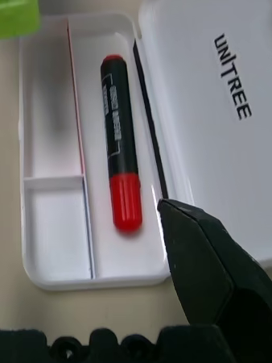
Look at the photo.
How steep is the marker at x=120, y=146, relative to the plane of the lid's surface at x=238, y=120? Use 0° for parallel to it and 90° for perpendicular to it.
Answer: 0°.
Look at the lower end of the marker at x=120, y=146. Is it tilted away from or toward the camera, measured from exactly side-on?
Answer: Toward.
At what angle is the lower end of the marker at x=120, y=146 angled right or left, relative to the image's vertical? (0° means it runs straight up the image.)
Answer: Right by 5°.
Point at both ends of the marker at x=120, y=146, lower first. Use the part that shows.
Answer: x=128, y=232 and x=112, y=54
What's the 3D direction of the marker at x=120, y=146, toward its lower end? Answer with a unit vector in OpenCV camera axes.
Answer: x=0.09, y=0.93, z=-0.37
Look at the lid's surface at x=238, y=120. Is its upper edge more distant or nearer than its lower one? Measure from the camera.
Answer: More distant.
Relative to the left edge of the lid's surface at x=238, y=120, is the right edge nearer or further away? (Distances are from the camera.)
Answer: Nearer.
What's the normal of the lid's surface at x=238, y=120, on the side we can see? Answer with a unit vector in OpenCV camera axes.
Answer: x=-0.79, y=-0.15, z=-0.59
